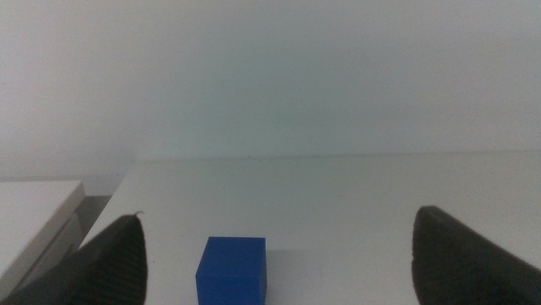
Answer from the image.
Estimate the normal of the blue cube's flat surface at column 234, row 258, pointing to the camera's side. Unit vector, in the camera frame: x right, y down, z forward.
(-0.03, -0.90, -0.43)
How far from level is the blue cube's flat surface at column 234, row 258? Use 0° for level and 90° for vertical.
0 degrees
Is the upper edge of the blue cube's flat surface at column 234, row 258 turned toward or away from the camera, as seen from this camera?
Away from the camera
